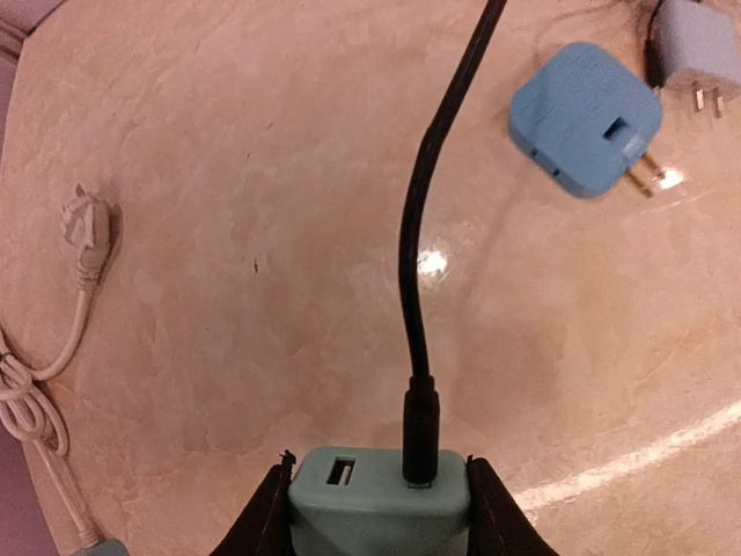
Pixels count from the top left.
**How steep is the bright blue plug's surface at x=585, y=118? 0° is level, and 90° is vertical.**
2 degrees

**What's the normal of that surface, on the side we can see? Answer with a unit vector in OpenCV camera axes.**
(-0.21, -0.06, -0.98)

